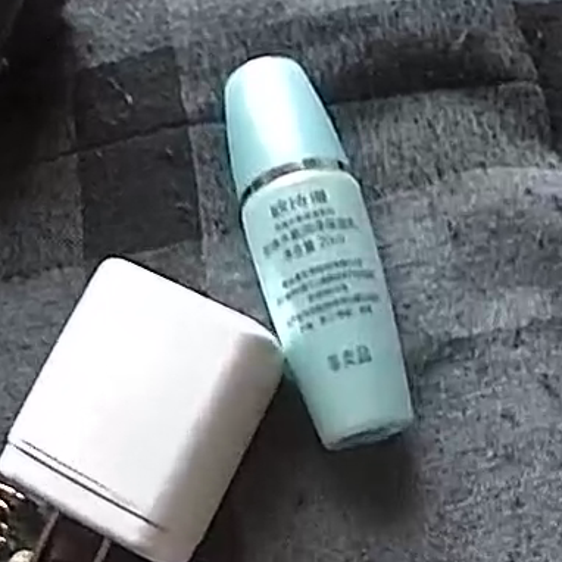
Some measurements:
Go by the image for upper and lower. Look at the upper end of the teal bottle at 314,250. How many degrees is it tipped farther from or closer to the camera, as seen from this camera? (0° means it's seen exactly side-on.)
23 degrees farther.
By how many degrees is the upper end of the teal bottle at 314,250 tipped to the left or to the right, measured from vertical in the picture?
17 degrees left.
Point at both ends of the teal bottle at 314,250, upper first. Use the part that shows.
255,58 and 374,443
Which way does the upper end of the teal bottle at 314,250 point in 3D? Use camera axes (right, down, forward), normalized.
[-0.27, -0.90, 0.35]
